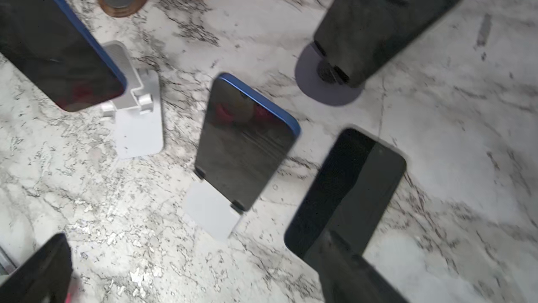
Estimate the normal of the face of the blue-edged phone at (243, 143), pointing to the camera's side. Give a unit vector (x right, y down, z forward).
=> (-0.49, 0.65, -0.58)
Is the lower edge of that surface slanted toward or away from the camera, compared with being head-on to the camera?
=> away
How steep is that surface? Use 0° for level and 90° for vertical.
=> 61°
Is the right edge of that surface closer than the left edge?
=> yep
